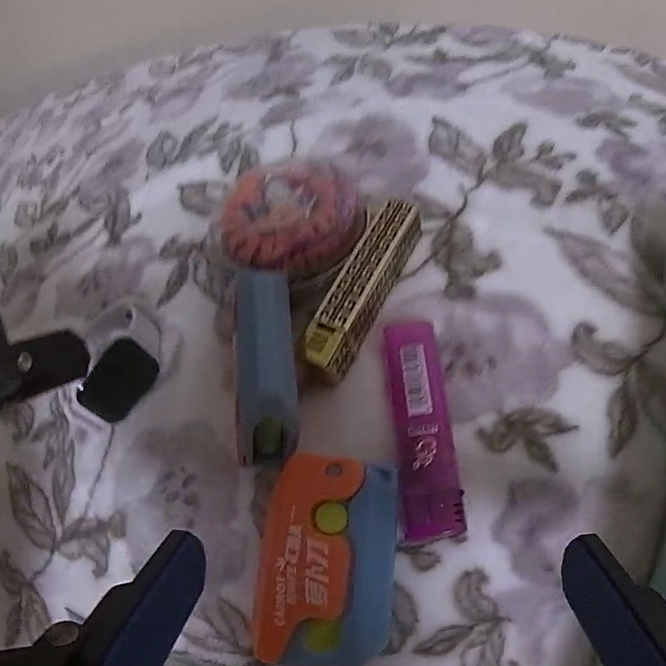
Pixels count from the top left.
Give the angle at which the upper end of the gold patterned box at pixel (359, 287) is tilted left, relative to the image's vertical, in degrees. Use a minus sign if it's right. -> -29
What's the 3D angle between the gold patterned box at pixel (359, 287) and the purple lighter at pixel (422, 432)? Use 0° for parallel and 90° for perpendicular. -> 31°
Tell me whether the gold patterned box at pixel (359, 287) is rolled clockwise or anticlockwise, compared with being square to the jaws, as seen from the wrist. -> Clockwise
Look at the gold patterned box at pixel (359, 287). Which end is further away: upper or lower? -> Upper
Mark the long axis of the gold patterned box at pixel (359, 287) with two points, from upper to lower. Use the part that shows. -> (409, 202) and (312, 374)
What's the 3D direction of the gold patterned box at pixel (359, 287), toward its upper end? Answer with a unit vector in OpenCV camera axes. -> [0.45, -0.83, 0.32]
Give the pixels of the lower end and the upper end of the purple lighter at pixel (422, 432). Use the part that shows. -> (435, 543) and (408, 320)
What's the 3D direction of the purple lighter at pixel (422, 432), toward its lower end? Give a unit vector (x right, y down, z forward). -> [0.04, 0.86, -0.51]
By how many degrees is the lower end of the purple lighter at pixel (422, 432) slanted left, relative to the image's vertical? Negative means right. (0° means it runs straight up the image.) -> -7
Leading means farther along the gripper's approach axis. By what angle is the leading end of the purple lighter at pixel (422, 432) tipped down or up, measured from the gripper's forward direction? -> 53° up
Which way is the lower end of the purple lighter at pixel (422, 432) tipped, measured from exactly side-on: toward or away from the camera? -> Toward
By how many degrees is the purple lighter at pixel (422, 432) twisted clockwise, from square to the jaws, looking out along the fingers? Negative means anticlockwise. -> -6
